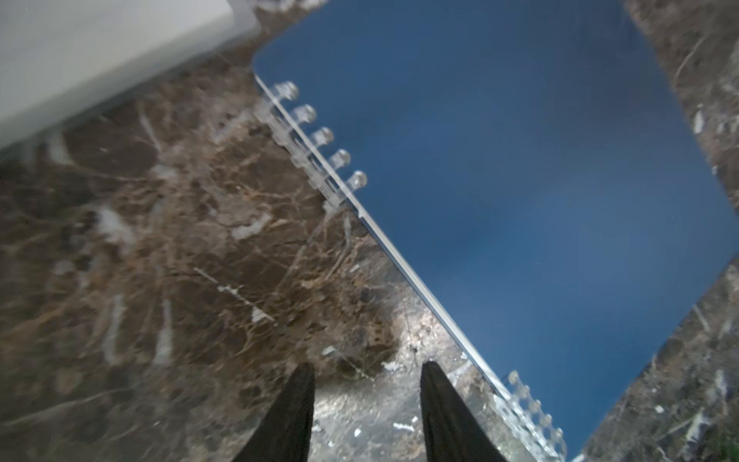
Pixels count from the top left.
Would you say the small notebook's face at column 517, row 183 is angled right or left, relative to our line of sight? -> right
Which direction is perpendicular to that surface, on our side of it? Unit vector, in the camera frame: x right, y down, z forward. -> [0.21, 0.04, -0.98]
